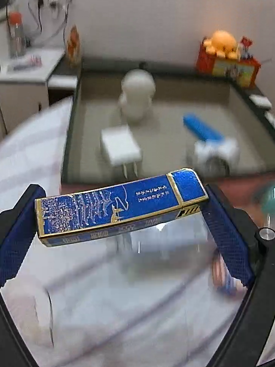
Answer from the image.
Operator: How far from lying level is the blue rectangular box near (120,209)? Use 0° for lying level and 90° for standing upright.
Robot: 0°
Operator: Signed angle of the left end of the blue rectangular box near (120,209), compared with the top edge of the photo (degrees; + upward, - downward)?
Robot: -14
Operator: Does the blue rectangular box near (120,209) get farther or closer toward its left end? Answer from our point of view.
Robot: closer
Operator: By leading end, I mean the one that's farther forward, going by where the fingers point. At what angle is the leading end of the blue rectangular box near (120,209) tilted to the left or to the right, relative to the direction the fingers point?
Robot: right by 72°
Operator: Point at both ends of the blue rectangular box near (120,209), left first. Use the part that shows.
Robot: (36,225) and (203,184)
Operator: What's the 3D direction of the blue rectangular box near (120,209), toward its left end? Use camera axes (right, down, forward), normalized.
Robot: [-0.93, 0.22, -0.30]
